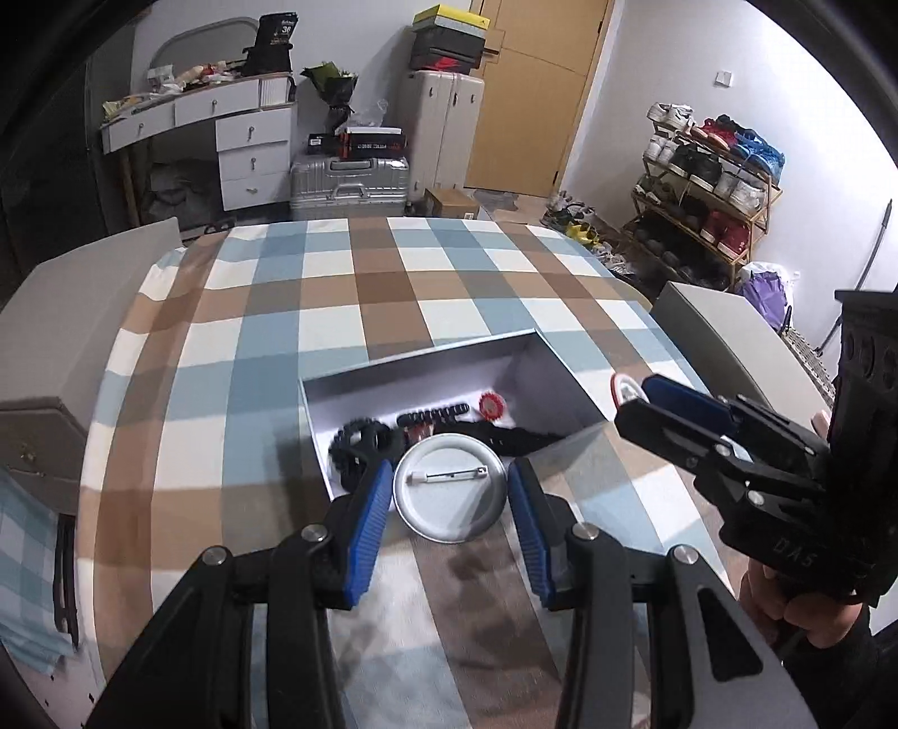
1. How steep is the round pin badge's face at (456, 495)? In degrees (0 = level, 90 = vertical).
17 deg.
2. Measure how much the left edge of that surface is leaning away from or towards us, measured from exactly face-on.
Towards by 4 deg.
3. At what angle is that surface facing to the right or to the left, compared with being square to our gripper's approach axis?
Right by 2 deg.
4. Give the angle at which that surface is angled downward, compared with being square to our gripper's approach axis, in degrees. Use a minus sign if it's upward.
-41
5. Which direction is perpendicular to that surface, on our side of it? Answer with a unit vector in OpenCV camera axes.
[0.04, -0.49, -0.87]
